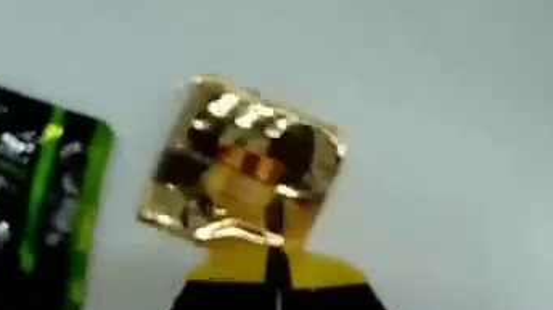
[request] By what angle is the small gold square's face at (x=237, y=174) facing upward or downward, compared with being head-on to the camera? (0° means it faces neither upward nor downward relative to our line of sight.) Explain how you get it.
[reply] Normal (right, down, forward): (0.13, -0.10, -0.99)
Result: Up by 3°.
